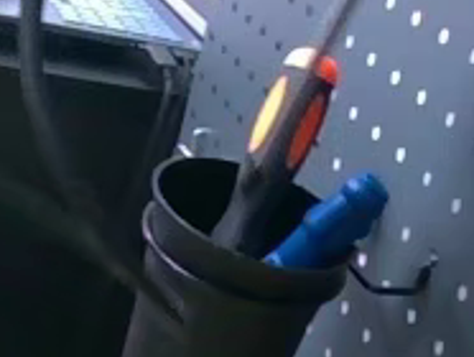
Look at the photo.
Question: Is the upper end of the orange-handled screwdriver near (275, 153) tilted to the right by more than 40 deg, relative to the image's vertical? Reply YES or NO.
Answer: NO

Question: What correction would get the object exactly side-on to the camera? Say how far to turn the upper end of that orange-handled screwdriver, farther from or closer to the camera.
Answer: turn it 14 deg farther from the camera

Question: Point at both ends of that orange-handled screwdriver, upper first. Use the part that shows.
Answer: (320, 52) and (232, 249)

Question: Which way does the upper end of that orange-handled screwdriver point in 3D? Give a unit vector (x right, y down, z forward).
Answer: x=0.39, y=-0.88, z=-0.28

